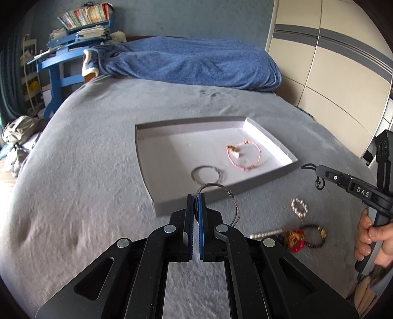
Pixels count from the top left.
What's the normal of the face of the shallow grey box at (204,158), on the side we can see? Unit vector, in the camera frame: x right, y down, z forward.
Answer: x=0.14, y=-0.75, z=-0.65
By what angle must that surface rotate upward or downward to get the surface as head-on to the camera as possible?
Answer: Turn it 50° down
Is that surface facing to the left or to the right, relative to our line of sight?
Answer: Right
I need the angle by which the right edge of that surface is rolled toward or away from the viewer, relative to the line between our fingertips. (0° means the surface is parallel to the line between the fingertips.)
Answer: 7° away
